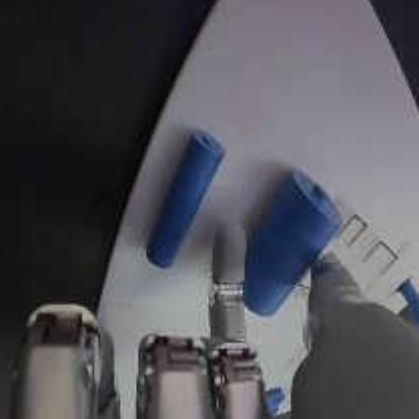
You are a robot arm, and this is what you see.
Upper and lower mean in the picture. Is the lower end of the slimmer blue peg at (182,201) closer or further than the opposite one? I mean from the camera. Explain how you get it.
Ends: lower (155,266); upper (212,138)
Axis, upper to lower (right, down, forward): [-0.48, 0.77, 0.42]
Result: Further
